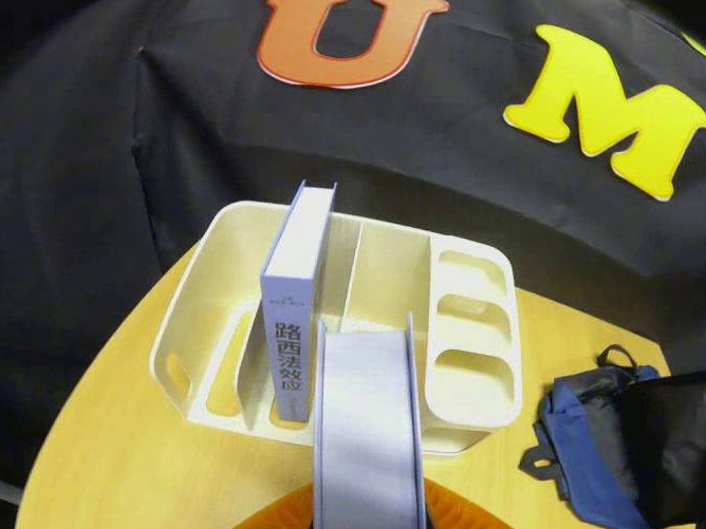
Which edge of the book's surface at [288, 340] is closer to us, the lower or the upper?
upper

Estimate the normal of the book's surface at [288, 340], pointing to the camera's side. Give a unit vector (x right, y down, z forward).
[-0.04, 0.54, -0.84]

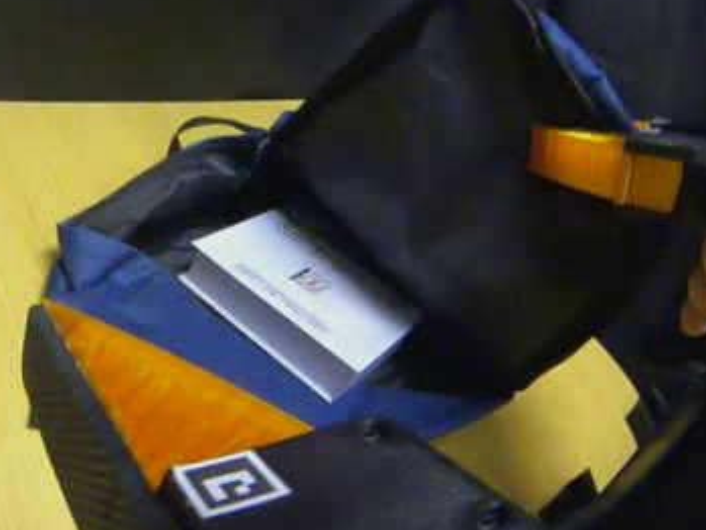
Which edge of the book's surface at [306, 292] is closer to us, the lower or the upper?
lower

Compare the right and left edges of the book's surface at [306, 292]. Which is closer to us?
left

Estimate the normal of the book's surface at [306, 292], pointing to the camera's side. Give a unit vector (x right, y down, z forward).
[0.42, -0.73, -0.55]

